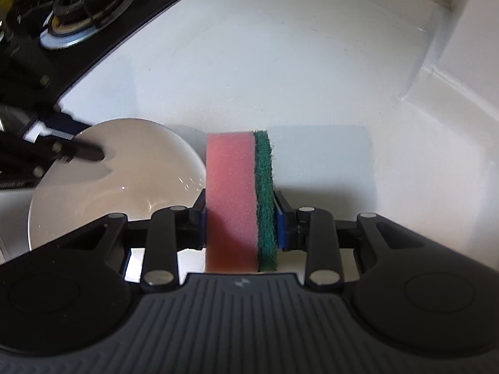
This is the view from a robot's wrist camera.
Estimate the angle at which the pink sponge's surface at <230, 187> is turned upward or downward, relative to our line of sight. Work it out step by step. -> Normal (right, down, forward): [-0.01, -0.26, -0.97]
Result: up by 15 degrees
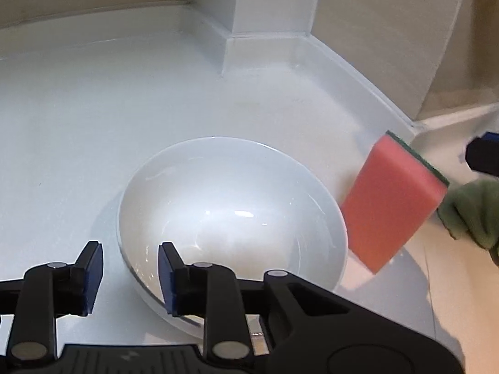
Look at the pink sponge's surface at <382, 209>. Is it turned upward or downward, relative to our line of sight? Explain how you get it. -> Normal (right, down, forward): [-0.67, 0.44, -0.60]
Result: down
